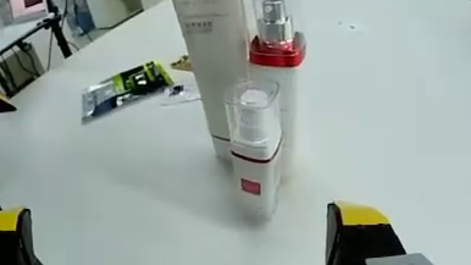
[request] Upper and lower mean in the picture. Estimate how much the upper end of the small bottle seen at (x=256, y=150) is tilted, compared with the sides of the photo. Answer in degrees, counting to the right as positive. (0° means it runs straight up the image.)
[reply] -4
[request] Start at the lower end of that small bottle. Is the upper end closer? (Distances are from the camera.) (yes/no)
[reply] Yes
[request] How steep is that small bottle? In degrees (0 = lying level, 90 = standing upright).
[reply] 84°
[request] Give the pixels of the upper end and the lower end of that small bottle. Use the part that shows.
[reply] (x=249, y=80) and (x=258, y=219)
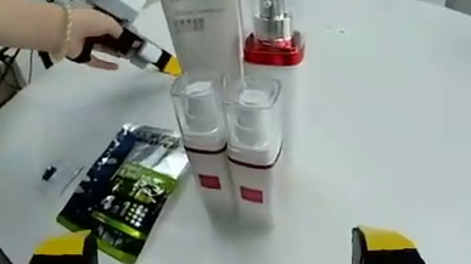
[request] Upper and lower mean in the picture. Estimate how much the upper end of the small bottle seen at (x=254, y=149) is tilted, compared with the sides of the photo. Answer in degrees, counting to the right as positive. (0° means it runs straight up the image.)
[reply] -1
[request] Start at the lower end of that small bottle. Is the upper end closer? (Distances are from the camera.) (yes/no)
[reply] Yes
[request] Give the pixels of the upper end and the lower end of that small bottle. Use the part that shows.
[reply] (x=252, y=78) and (x=254, y=221)
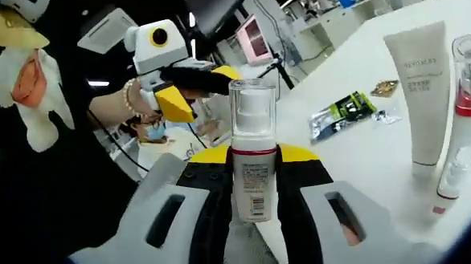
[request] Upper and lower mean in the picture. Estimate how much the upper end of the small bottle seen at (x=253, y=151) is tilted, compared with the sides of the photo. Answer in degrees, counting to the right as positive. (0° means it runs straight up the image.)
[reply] -2
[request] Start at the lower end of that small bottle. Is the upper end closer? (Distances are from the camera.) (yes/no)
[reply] Yes
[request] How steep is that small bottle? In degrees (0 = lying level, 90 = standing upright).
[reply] 58°
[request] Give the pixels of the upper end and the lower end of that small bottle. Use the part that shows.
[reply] (x=251, y=80) and (x=255, y=221)
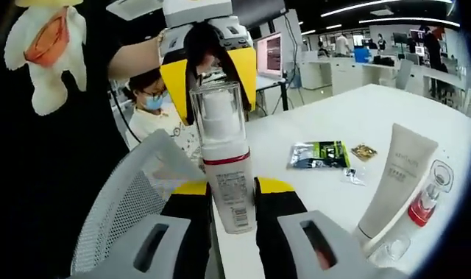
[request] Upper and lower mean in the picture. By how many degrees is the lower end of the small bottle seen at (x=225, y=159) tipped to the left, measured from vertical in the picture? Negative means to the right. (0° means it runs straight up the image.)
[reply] -10
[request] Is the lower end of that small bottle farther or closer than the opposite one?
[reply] Farther
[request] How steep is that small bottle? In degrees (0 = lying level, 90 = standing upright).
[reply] 80°
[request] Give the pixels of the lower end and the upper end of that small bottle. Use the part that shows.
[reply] (x=240, y=233) and (x=214, y=84)
